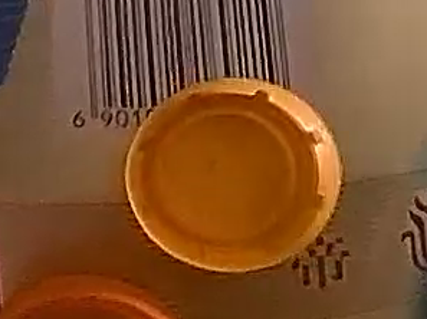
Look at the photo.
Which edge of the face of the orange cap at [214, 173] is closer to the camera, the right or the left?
the left edge
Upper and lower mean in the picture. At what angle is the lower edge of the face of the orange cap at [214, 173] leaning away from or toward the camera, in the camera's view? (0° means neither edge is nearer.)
11° away from the camera
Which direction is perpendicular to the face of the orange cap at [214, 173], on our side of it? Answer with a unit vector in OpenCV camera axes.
[0.28, 0.16, -0.94]
